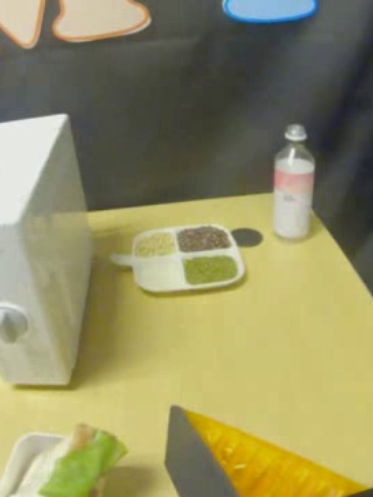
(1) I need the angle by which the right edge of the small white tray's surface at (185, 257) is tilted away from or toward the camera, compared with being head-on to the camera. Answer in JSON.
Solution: {"direction": "toward", "degrees": 9}
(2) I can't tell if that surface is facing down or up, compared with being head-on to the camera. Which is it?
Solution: up
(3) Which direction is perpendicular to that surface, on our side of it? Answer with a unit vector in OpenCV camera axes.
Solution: (-0.11, -0.75, -0.65)
